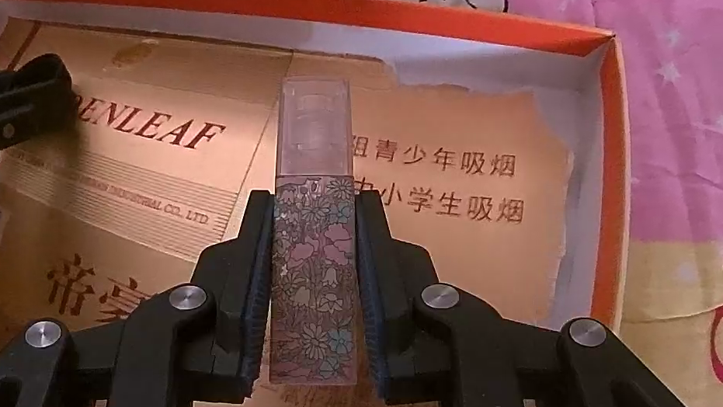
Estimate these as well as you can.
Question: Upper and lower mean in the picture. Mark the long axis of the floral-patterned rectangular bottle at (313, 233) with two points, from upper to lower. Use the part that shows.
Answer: (312, 77) and (315, 388)

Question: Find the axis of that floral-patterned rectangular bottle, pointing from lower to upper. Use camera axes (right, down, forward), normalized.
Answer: (-0.05, -0.95, 0.30)

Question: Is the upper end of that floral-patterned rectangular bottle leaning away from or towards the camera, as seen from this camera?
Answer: Away from the camera.

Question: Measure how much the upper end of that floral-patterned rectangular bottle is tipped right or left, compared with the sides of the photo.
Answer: 0°.

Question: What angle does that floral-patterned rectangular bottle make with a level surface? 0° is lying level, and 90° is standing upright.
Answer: 0°.

